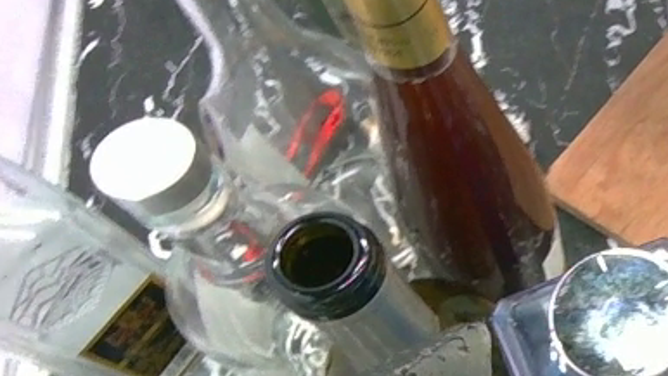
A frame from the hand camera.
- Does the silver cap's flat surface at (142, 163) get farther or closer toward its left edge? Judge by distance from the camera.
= Farther
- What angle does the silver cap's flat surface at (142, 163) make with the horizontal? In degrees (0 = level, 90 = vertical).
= 0 degrees
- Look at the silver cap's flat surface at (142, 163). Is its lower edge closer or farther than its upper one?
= Closer
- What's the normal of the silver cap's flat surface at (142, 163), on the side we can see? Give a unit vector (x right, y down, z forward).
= (-0.31, -0.47, -0.82)
